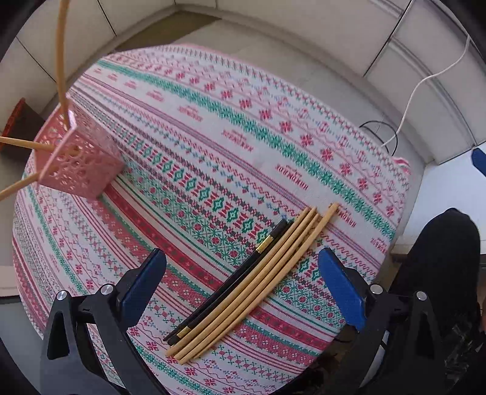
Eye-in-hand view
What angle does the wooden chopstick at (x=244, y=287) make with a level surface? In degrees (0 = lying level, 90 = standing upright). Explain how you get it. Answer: Ends: upper (x=313, y=206); lower (x=166, y=356)
Axis, lower to upper (right, down, forward): [0.67, -0.73, 0.16]
Up: [-0.01, -0.20, -0.98]
Result: 1 deg
